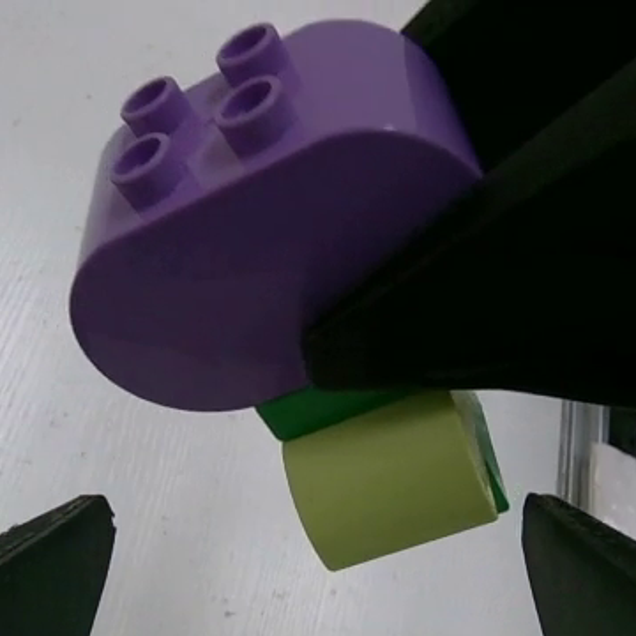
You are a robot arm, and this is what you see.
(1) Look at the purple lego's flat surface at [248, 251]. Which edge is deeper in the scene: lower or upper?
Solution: lower
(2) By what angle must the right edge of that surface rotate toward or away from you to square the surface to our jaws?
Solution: turn it 3 deg toward me
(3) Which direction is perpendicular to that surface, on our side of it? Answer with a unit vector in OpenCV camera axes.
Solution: [0.04, 0.62, -0.78]
